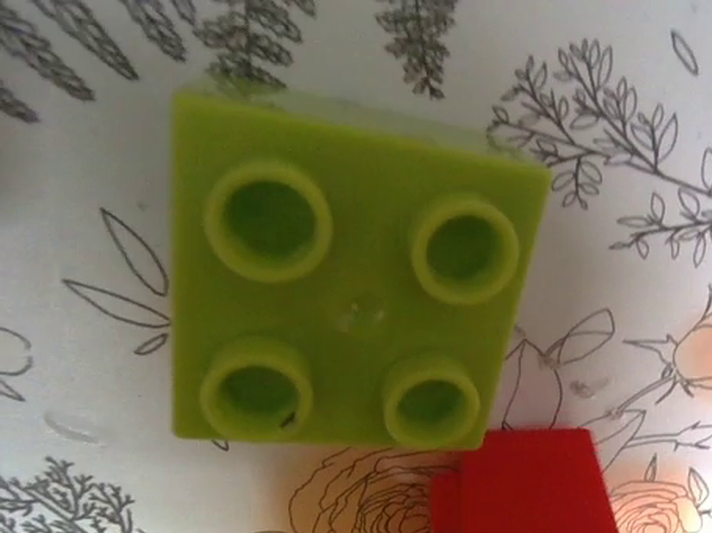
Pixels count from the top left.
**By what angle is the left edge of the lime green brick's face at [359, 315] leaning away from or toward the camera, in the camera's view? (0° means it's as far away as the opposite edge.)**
4 degrees toward

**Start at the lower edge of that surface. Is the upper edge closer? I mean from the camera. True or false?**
true

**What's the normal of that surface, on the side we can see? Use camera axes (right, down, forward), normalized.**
x=0.06, y=0.28, z=-0.96

